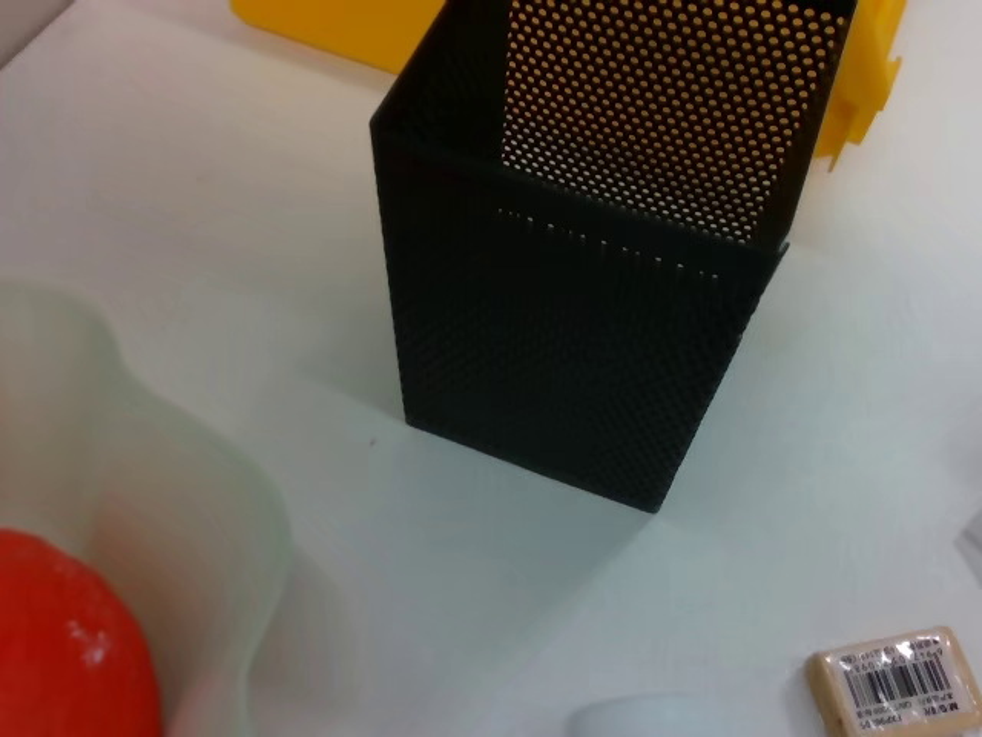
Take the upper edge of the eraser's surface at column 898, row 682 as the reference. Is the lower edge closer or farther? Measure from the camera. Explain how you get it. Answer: Normal (right, down, forward): [0.02, -0.51, -0.86]
Result: closer
